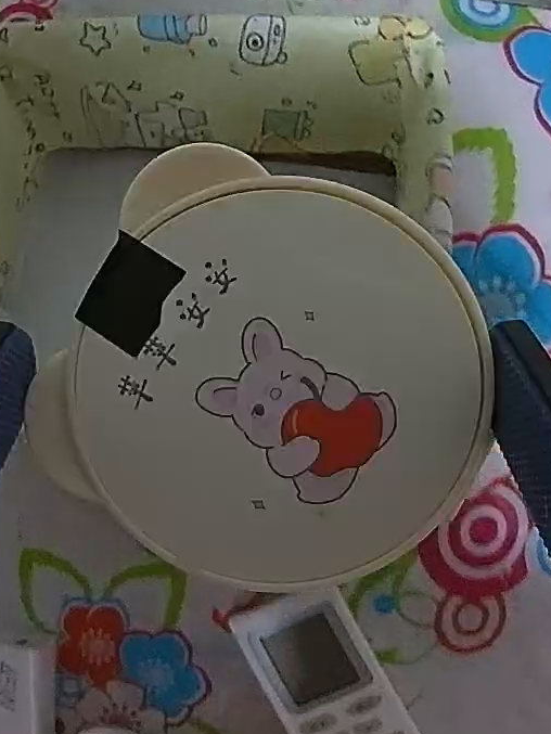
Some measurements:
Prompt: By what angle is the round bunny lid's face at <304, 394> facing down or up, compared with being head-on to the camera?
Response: Down by 8 degrees.

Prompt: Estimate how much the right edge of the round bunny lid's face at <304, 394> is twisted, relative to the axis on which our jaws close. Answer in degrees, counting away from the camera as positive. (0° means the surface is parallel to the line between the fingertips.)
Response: -4

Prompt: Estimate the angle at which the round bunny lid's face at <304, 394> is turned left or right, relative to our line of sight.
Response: 0 degrees.

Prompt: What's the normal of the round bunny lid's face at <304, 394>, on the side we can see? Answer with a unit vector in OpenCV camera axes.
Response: (-0.04, 0.09, -0.99)

